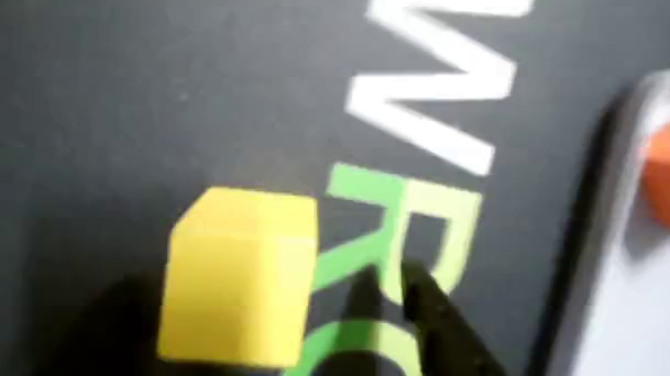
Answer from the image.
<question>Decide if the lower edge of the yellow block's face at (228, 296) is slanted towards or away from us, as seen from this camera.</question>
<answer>Away.</answer>
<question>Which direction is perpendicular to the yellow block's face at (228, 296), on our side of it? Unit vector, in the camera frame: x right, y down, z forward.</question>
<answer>x=0.08, y=0.24, z=-0.97</answer>
